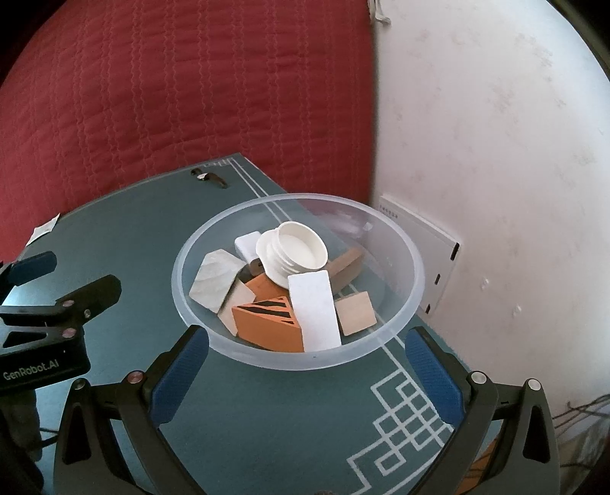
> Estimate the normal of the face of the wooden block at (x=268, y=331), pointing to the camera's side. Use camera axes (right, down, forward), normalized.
x=-0.49, y=0.25, z=-0.83
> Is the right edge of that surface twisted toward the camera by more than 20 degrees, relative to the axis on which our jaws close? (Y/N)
Y
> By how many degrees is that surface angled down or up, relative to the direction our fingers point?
5 degrees down
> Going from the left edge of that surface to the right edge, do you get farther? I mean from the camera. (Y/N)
N
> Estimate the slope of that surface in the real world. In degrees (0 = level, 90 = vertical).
72 degrees
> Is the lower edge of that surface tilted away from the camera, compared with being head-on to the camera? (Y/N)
Y
